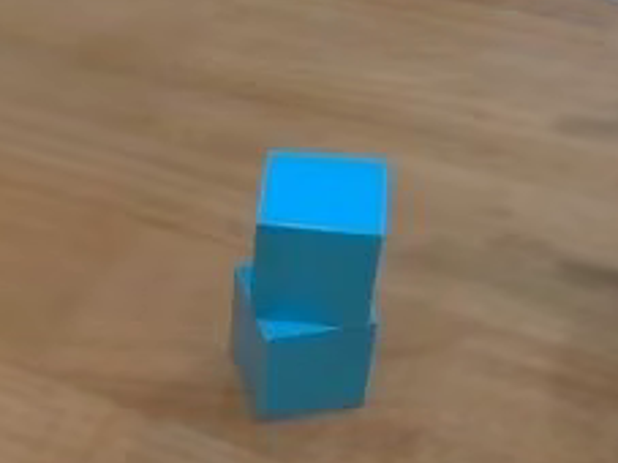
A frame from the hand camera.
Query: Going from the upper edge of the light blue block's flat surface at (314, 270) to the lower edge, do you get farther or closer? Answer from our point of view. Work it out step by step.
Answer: Normal (right, down, forward): x=-0.05, y=0.60, z=-0.80
Result: Farther
